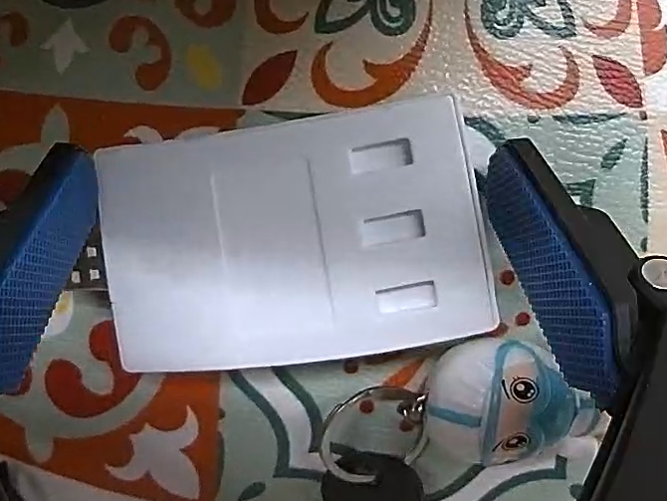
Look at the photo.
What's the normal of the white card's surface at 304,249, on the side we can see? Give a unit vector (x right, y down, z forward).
(-0.07, 0.10, -0.99)

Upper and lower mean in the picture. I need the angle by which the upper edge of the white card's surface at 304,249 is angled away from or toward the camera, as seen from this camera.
Toward the camera by 5°.

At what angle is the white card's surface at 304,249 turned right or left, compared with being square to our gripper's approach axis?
Left by 10°.

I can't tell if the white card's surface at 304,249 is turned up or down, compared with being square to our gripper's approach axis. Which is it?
Up.

